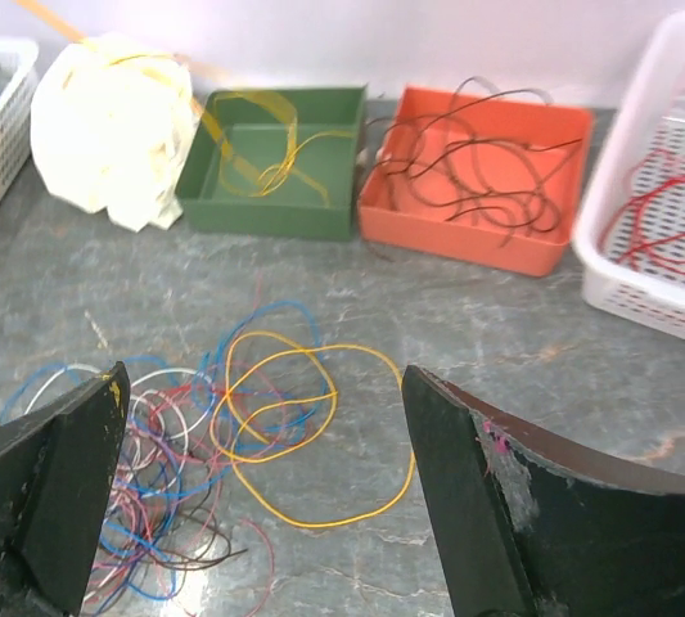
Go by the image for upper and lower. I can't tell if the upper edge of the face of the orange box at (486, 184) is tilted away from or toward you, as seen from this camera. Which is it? away
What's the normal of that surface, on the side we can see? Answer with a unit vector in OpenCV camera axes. x=-0.05, y=-0.47, z=-0.88
